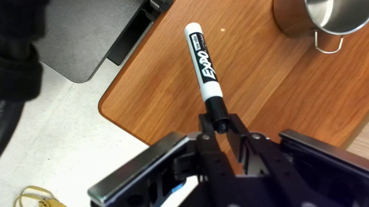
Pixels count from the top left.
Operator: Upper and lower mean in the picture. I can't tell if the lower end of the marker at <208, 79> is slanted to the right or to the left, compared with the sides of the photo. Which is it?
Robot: Right.
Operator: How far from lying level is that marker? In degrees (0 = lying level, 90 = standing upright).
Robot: 38°.
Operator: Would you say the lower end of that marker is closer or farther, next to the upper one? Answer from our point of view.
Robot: Closer.
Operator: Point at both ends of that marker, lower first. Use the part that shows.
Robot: <224, 132> and <191, 23>
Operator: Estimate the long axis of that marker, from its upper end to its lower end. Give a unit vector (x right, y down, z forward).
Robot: [0.20, 0.87, -0.44]
